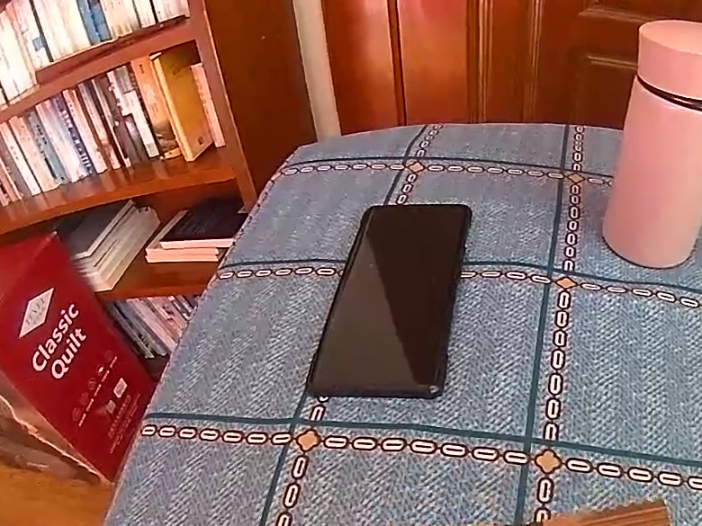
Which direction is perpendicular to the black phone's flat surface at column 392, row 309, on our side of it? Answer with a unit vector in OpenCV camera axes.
x=-0.20, y=-0.73, z=-0.65
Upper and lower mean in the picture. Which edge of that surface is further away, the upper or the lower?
Upper.
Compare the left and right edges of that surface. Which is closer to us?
Right.
